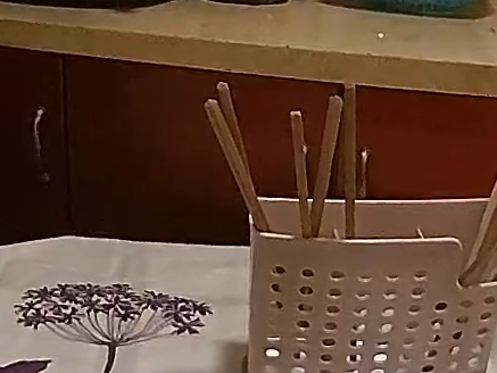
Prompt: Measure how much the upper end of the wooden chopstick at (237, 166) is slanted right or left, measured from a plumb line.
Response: Left by 21 deg.

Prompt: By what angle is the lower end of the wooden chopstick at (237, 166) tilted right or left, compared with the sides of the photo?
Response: Right by 23 deg.

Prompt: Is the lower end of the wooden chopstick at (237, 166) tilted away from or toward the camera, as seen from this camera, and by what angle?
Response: Away from the camera by 34 deg.

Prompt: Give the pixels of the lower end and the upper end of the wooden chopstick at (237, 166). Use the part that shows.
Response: (266, 233) and (209, 99)

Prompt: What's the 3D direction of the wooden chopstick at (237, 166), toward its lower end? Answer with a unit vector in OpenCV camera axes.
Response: (0.31, 0.75, 0.58)

